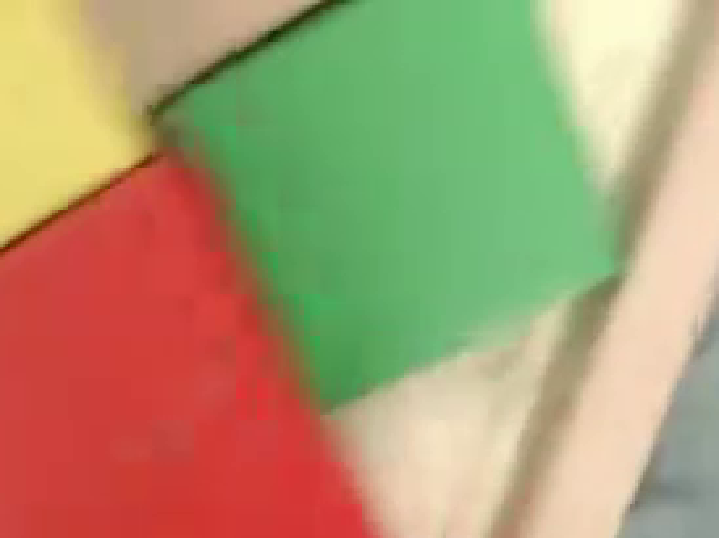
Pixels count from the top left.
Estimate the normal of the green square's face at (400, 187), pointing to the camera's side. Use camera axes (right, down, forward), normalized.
[-0.04, 0.06, -1.00]
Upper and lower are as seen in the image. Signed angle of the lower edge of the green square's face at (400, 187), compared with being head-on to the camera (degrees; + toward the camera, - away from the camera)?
0
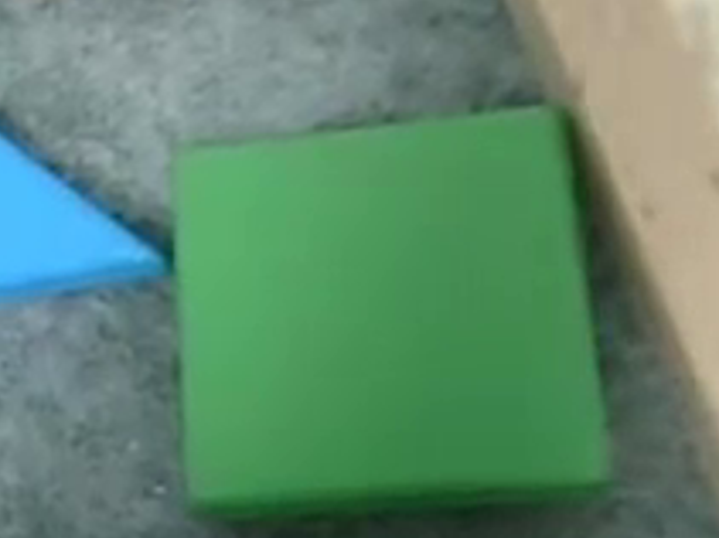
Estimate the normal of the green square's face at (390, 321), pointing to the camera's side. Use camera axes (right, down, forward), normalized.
[0.02, -0.33, -0.94]
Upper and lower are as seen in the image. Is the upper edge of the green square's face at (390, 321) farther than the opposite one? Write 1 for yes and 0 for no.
1
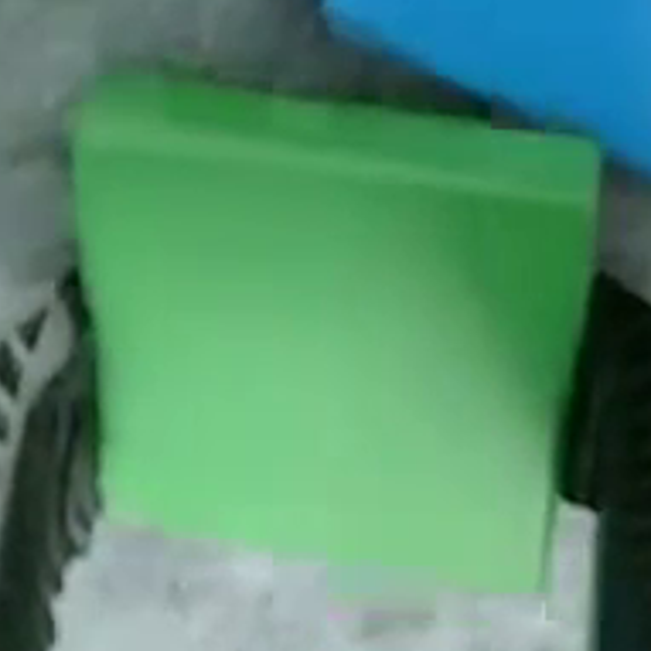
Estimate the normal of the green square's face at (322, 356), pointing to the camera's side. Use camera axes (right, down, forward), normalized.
[-0.13, 0.58, -0.81]
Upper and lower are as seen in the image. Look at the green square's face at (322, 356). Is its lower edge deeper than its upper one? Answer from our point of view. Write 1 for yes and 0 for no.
1
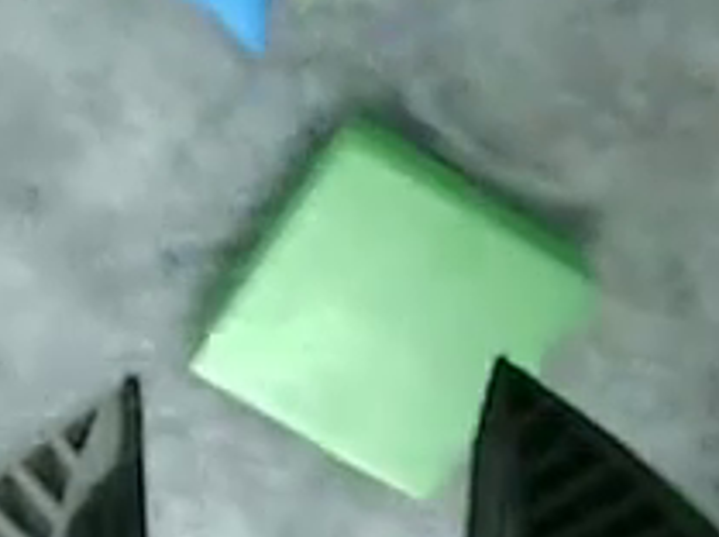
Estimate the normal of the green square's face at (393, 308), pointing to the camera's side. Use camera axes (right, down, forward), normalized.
[0.03, 0.27, -0.96]
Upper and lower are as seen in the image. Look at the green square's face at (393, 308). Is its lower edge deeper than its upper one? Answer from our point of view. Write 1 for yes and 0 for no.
1
